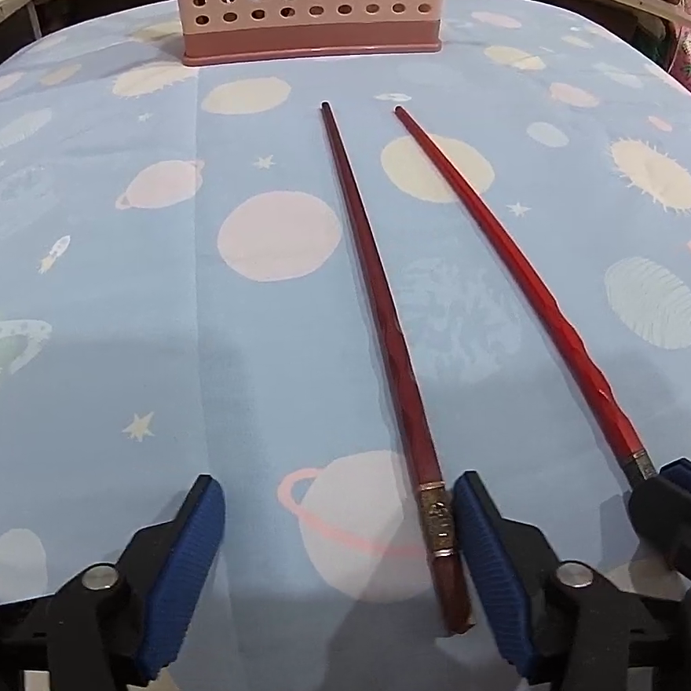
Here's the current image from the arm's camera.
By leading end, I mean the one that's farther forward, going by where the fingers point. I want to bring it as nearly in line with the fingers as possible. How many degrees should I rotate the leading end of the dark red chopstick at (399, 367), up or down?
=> turn it down by 42°
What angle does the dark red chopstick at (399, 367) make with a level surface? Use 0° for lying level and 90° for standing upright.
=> 0°
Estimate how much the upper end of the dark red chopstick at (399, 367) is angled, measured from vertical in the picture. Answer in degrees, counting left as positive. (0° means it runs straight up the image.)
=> 15
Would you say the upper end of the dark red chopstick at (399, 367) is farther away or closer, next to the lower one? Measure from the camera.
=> farther away
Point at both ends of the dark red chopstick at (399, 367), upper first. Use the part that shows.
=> (323, 103) and (460, 632)
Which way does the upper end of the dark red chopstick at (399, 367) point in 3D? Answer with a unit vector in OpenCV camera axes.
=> (-0.16, -0.82, 0.55)
